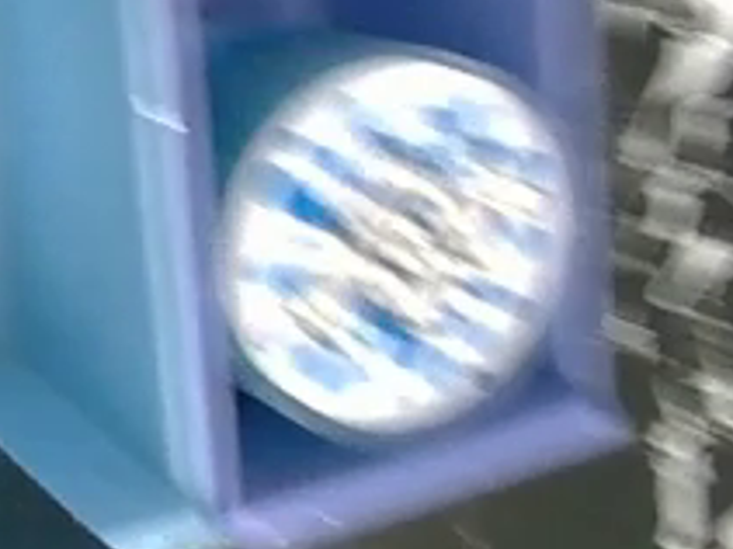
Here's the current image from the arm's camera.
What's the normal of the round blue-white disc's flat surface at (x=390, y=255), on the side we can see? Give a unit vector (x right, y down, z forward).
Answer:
x=0.56, y=0.25, z=-0.79
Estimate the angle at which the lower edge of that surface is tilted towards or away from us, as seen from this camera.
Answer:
17° away.
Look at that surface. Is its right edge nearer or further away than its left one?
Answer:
Further away.
